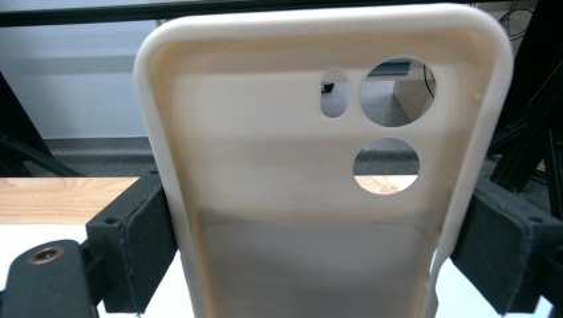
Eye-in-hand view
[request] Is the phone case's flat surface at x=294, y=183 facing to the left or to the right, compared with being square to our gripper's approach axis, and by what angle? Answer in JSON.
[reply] {"direction": "left", "degrees": 3}
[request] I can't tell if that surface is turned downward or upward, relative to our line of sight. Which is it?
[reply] down
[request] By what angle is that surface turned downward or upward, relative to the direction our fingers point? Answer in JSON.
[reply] {"direction": "down", "degrees": 8}
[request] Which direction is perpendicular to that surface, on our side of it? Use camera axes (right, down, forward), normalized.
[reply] [-0.05, 0.42, -0.91]
